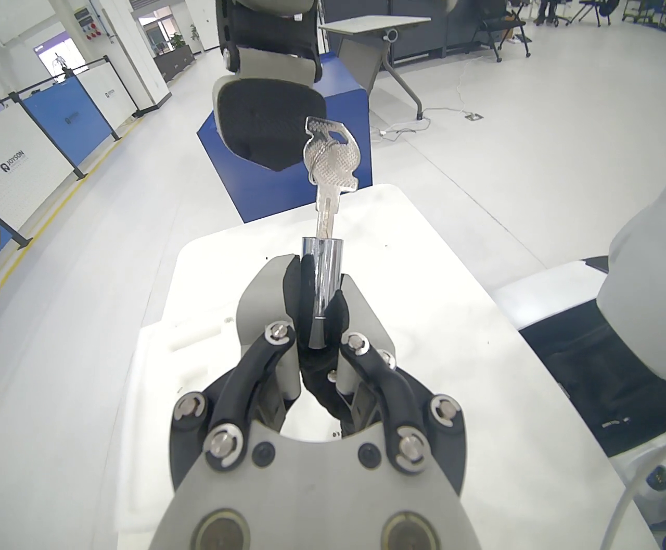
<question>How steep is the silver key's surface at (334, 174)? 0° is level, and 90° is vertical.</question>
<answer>54°</answer>
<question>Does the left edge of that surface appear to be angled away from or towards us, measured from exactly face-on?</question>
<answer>towards</answer>
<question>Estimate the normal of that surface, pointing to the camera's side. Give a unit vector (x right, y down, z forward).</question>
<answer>(0.26, 0.13, -0.96)</answer>
